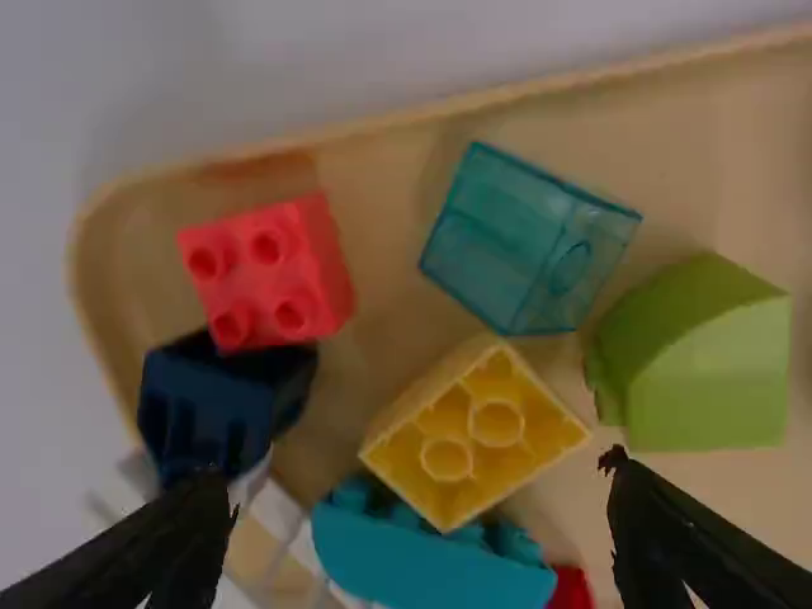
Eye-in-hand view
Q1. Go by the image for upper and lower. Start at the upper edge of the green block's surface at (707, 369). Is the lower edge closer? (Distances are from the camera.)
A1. No.

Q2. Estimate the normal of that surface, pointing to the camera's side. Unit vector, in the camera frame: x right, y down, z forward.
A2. [-0.23, 0.36, -0.90]

